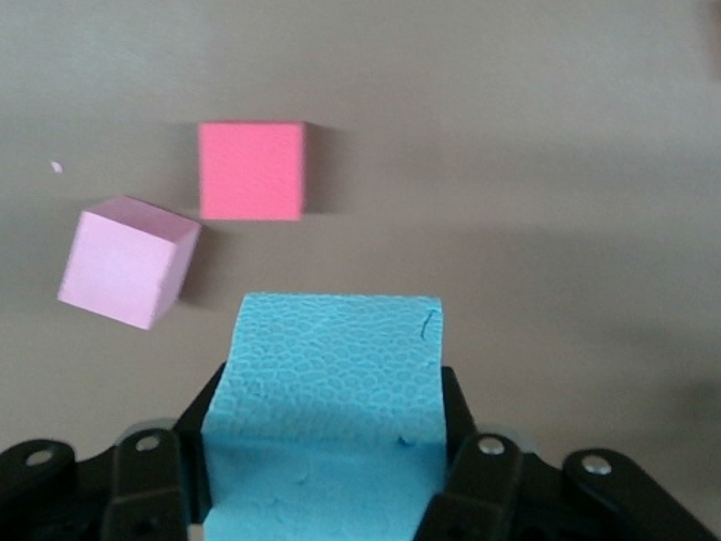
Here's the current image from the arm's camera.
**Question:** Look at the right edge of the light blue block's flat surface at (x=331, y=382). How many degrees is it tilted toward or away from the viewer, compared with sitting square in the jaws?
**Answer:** Away from the viewer by 1°

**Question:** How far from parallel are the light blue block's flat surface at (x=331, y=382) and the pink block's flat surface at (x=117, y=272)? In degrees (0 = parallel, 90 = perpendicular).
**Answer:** 69°

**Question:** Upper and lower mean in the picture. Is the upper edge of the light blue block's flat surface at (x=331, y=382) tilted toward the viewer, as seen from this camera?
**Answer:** No

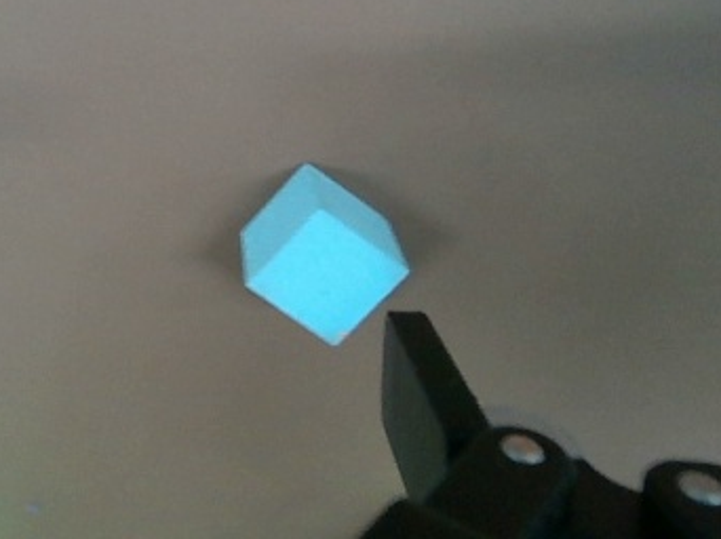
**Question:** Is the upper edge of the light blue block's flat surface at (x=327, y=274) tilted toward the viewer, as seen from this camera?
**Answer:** Yes

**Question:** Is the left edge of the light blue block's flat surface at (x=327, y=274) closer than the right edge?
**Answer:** Yes

